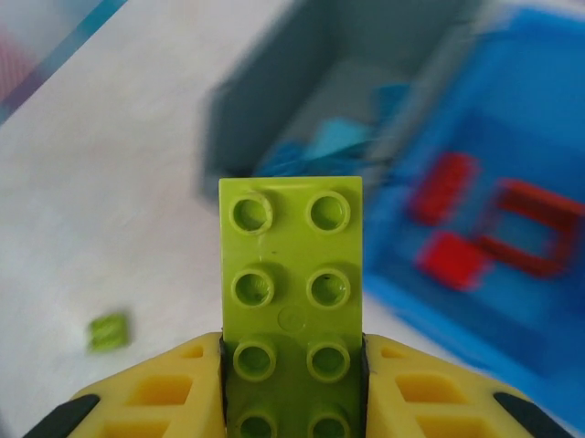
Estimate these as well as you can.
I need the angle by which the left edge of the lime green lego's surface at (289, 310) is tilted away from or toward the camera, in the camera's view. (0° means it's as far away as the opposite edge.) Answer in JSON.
{"direction": "away", "degrees": 2}
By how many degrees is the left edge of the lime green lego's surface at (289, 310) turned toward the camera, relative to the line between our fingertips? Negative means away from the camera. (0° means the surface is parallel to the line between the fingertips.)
-1
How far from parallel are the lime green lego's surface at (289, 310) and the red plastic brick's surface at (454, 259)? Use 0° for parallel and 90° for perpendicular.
20°
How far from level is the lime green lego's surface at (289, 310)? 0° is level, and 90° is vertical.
23°
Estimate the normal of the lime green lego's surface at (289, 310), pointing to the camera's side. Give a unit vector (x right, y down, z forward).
(-0.02, -0.01, -1.00)
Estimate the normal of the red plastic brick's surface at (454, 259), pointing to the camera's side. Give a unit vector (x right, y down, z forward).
(-0.22, -0.28, -0.93)
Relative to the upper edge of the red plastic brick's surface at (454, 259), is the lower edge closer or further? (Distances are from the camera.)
Closer
